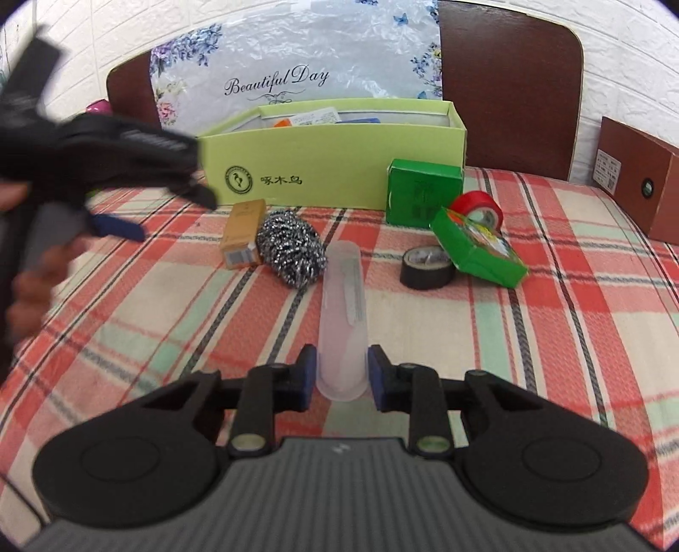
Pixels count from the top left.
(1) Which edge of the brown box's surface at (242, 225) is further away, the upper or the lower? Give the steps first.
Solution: Normal (right, down, forward): x=-0.08, y=-0.76, z=-0.64
Result: The upper edge
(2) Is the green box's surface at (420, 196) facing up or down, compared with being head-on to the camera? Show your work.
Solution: Normal (right, down, forward): x=-0.26, y=0.70, z=-0.66
Result: Down
